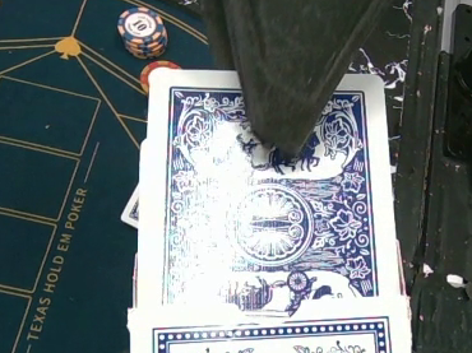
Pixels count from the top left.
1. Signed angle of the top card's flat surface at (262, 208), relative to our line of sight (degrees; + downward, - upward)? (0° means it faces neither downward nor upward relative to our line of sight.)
-24
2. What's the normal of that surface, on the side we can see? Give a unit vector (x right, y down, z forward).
x=-0.02, y=-0.46, z=-0.89
